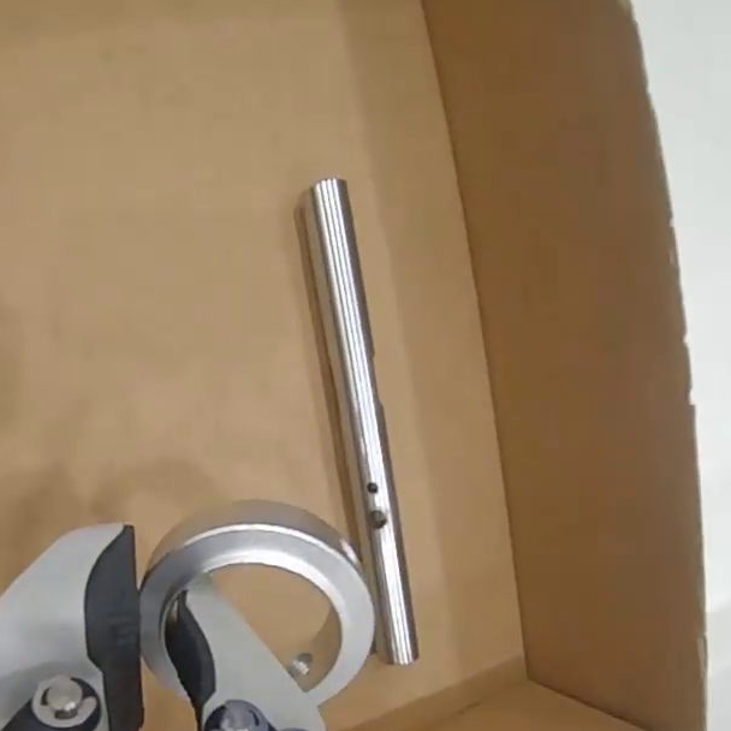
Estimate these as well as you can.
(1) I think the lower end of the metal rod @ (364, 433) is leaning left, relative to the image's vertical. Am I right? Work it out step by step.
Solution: Ends: lower (401, 664); upper (318, 181)
Result: No.
